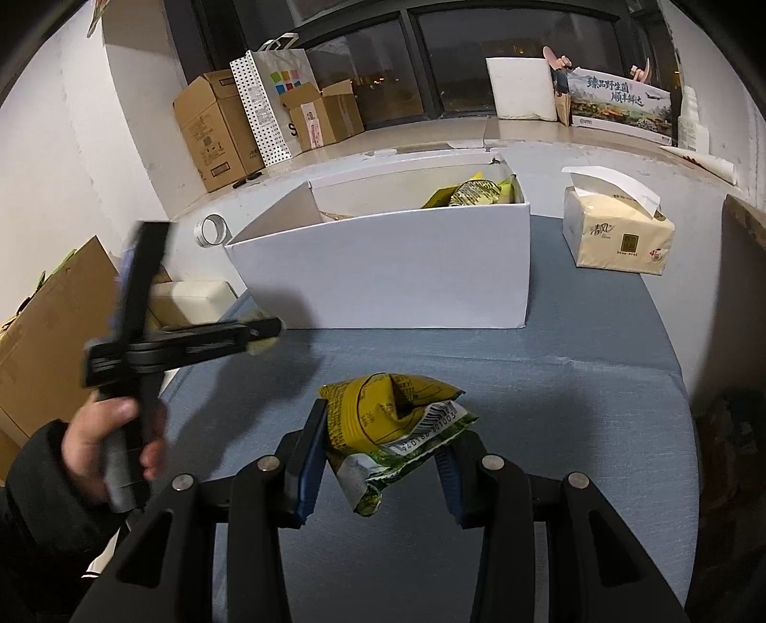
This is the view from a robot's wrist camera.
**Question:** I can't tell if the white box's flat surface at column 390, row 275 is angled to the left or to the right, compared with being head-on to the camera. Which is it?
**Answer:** Left

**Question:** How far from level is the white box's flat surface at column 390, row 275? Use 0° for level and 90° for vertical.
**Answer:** 89°

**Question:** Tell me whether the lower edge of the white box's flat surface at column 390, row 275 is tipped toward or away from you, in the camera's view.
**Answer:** Away

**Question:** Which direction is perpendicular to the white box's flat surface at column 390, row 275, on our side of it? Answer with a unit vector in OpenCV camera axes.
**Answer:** x=-0.23, y=0.67, z=-0.71

